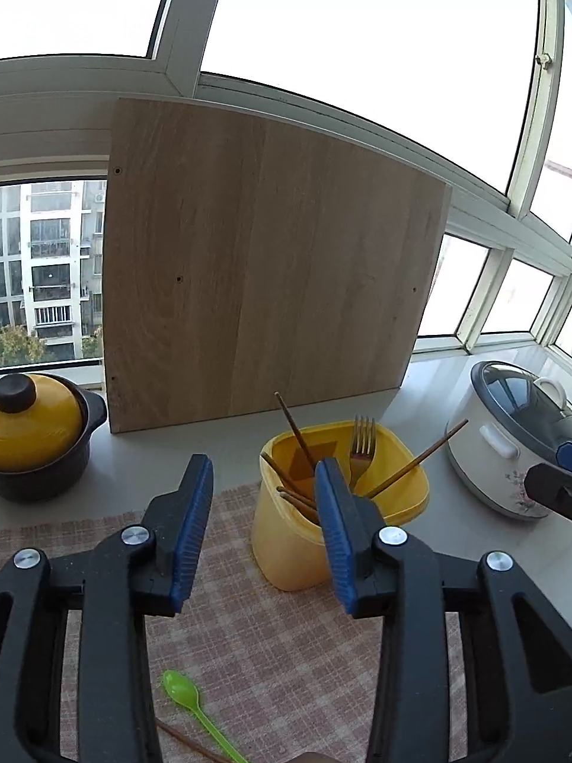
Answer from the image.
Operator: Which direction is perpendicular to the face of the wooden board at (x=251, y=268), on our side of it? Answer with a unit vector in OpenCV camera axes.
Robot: x=0.50, y=0.48, z=-0.72
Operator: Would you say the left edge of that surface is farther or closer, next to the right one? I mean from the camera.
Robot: closer
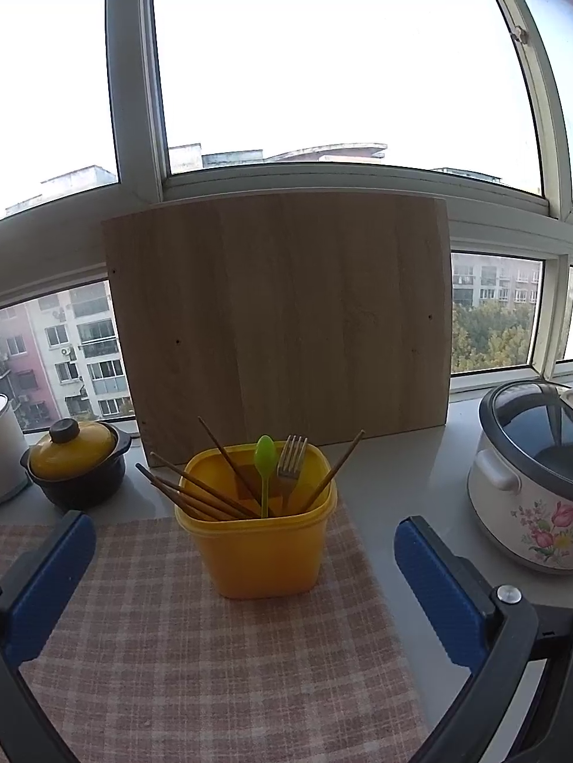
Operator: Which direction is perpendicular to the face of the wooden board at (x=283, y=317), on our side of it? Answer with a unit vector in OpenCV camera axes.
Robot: x=0.17, y=0.30, z=-0.94
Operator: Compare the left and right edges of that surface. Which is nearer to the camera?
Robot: left
